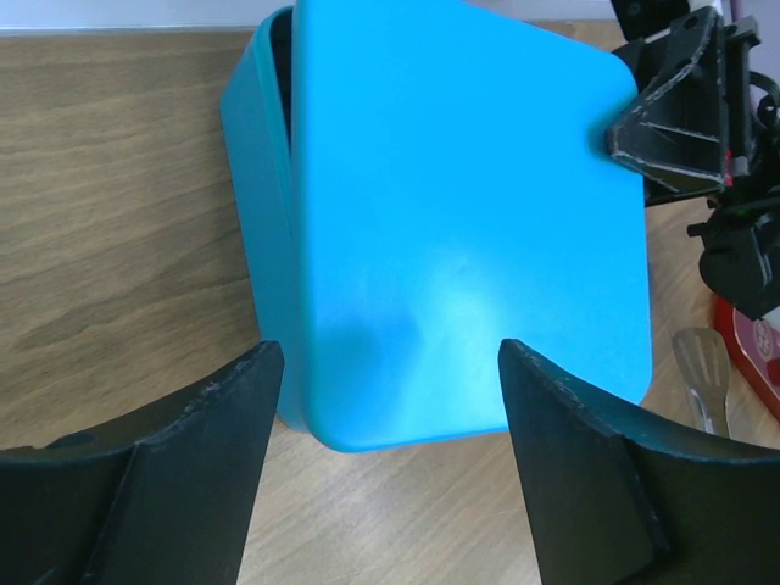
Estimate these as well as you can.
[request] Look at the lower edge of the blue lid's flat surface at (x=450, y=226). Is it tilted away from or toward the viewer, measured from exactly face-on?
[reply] Toward the viewer
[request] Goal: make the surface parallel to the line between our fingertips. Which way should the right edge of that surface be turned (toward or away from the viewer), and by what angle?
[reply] Turn it 26° toward the viewer
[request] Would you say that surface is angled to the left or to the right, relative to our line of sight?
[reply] To the right
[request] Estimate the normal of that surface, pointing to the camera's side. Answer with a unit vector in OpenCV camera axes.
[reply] [0.43, -0.10, -0.90]
